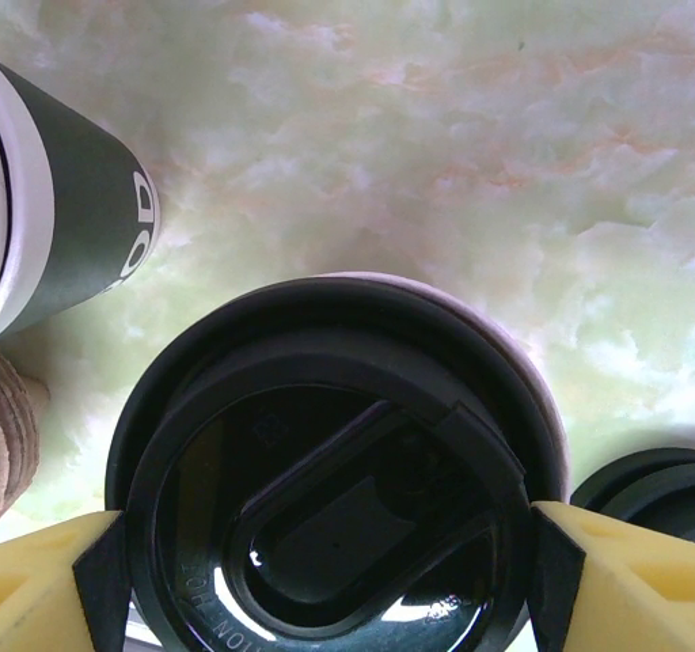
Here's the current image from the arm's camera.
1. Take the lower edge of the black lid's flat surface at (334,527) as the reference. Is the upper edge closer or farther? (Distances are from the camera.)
closer
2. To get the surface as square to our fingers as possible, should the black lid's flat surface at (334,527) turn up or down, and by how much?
turn it down by 12 degrees
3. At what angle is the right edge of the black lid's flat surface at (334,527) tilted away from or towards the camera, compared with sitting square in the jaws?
towards by 5 degrees
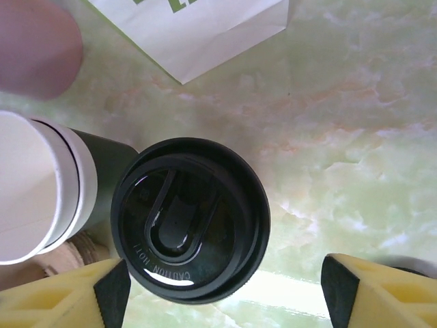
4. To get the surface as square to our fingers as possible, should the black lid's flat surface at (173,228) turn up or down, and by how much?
turn it down by 21 degrees
